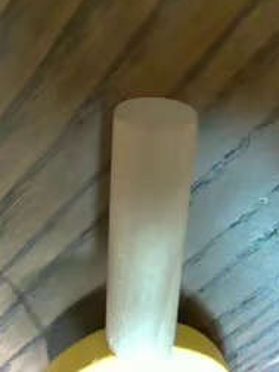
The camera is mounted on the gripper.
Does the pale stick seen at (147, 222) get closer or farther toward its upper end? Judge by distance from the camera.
Closer

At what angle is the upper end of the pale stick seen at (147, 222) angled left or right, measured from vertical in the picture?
3 deg right

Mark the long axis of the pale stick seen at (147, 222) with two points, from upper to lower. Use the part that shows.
(154, 98) and (139, 361)

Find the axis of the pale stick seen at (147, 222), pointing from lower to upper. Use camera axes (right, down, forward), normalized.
(0.05, -0.88, -0.47)

